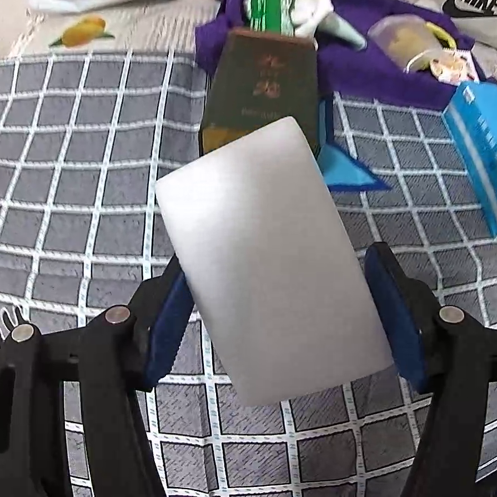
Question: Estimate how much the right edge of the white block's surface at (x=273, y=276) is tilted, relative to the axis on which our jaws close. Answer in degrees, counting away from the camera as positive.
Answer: -7

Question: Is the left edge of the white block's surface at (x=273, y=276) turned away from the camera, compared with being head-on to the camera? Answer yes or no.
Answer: Yes

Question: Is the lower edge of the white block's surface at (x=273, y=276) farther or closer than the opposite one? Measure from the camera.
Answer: Farther

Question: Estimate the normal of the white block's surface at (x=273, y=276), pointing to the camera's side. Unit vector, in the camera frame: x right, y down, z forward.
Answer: [-0.21, 0.09, -0.97]

